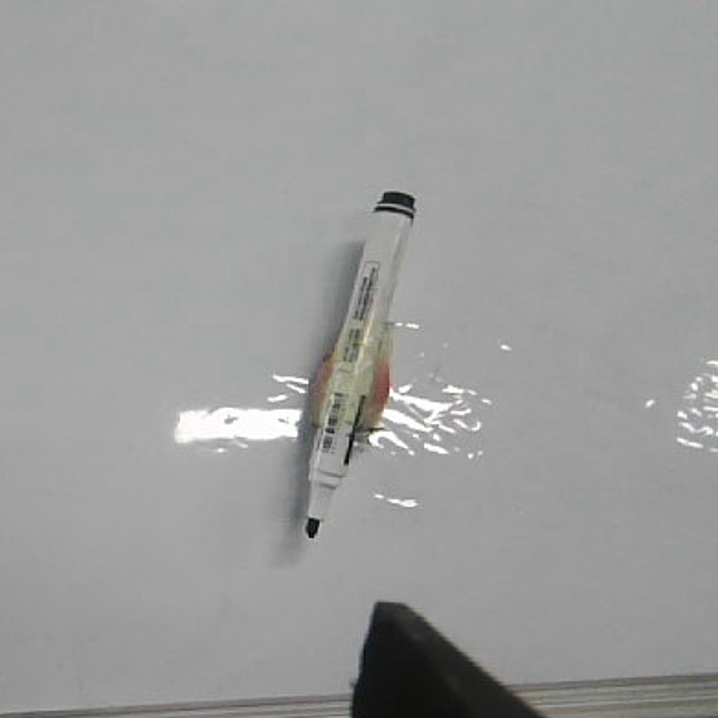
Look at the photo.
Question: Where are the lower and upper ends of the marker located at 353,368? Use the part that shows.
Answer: 311,537 and 398,192

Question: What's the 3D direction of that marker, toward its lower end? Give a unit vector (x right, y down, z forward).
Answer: [-0.23, 0.97, -0.12]

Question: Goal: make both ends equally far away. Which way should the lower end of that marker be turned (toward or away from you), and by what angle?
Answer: turn it 6 degrees away from me

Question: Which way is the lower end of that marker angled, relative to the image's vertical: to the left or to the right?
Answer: left

